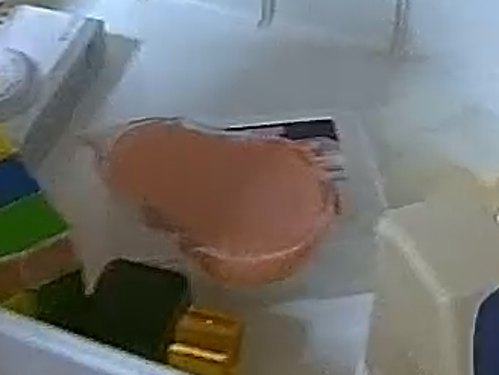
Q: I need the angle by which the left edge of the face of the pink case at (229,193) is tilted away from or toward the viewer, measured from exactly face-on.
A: away from the viewer by 2°
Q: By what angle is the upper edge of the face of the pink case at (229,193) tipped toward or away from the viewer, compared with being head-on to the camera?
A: away from the viewer by 34°
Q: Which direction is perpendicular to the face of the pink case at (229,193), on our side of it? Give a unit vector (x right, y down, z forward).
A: x=-0.01, y=-0.56, z=-0.83
